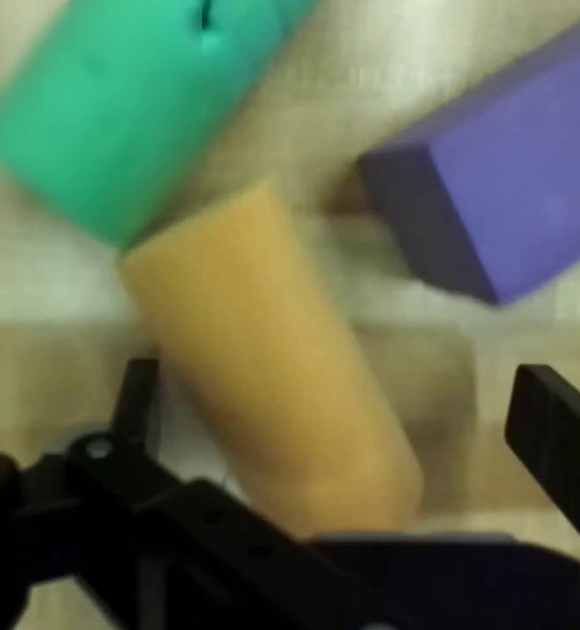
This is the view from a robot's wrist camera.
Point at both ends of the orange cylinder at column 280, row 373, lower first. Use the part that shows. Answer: column 366, row 548 and column 200, row 211
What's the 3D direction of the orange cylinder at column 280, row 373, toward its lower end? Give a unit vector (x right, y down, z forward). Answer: [0.41, 0.87, 0.29]
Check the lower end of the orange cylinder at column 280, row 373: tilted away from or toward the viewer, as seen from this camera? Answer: Away from the viewer
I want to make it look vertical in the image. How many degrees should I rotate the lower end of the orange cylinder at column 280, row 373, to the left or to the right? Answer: Turn it to the left by 26 deg
